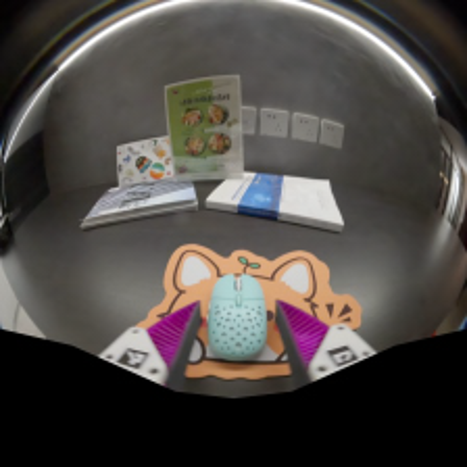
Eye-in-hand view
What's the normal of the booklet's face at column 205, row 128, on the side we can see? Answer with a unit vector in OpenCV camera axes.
(-0.04, 0.57, -0.82)

